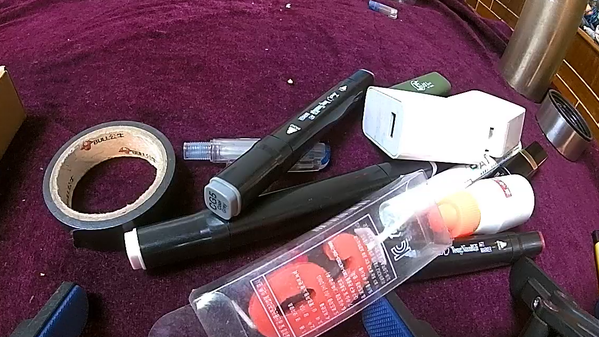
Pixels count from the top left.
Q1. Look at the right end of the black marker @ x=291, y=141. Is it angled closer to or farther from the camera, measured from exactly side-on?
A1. farther

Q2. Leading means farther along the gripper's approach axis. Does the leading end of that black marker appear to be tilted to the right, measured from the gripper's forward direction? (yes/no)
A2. yes

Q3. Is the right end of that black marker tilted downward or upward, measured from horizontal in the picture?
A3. up

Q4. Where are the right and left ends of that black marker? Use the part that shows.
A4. x=372, y=75 and x=208, y=208

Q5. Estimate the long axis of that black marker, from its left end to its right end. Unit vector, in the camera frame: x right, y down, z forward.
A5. x=0.52, y=-0.49, z=0.70

